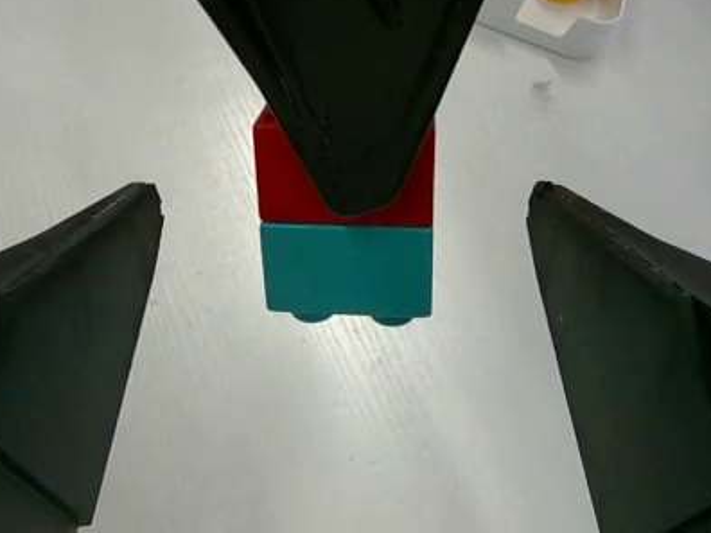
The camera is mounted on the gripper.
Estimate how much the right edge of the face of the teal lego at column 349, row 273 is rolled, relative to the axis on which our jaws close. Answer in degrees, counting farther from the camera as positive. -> -2
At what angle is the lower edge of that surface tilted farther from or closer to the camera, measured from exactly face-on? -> 30° farther from the camera.
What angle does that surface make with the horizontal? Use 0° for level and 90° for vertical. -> 48°.
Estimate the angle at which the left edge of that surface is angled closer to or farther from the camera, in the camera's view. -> 2° farther from the camera.
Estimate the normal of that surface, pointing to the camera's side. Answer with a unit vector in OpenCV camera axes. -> (-0.03, 0.48, -0.87)
